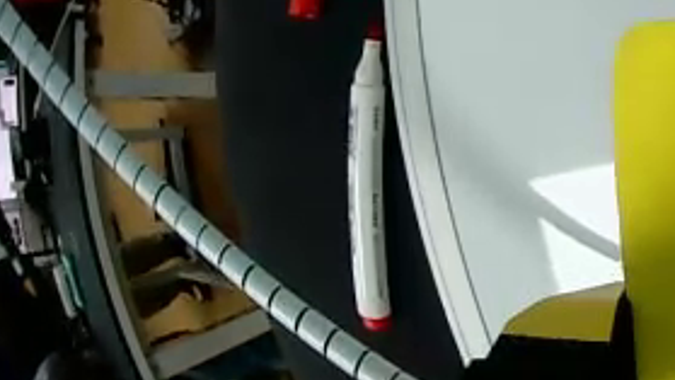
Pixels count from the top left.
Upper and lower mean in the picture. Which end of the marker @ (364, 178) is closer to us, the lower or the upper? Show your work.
Ends: lower (376, 330); upper (374, 25)
Axis, upper to lower (right, down, forward): (-0.01, 0.96, 0.26)
Result: upper

